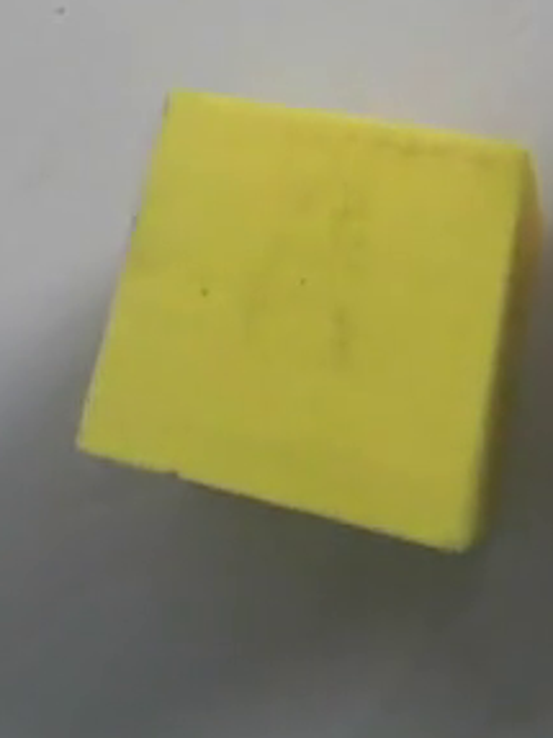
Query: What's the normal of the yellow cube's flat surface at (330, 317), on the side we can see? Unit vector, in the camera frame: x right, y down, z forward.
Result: (-0.22, -0.11, -0.97)
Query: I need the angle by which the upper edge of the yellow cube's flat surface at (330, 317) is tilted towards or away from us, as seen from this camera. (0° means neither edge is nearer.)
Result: Away by 9°
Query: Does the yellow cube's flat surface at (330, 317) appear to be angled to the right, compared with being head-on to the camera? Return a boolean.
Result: False
